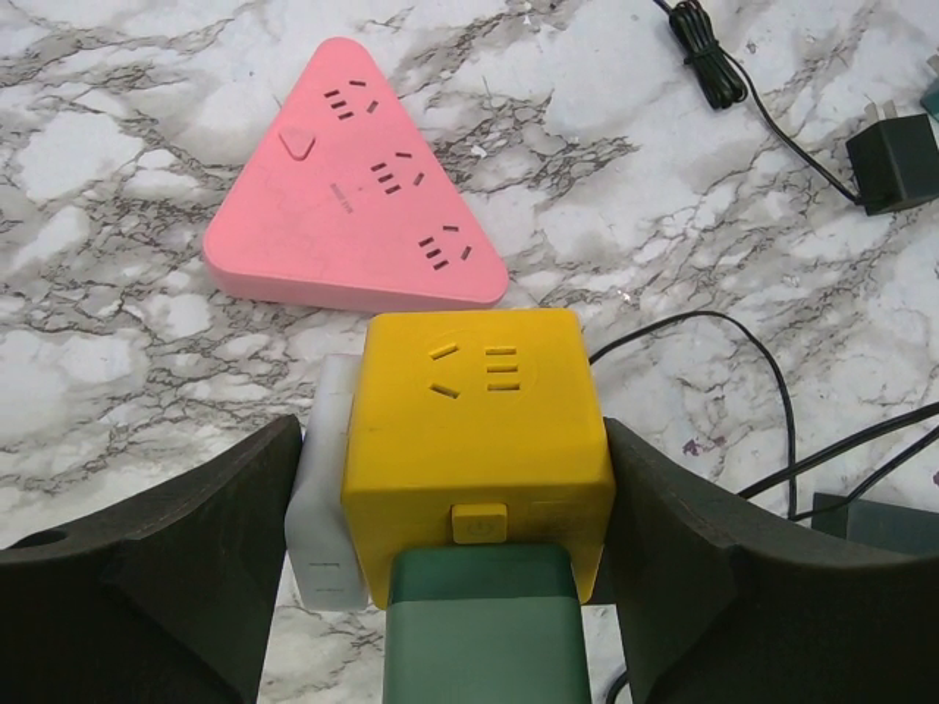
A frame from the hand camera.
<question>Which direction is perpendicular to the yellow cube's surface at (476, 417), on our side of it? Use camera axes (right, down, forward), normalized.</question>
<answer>x=-0.03, y=-0.75, z=-0.66</answer>
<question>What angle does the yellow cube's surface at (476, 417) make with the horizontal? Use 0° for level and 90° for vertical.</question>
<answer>41°</answer>
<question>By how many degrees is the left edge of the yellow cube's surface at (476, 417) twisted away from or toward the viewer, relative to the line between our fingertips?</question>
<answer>Away by 1°</answer>
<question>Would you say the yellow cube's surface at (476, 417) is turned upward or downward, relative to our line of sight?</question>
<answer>Up</answer>
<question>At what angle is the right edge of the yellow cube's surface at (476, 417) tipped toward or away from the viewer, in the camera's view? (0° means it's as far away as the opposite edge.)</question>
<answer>Toward by 2°</answer>
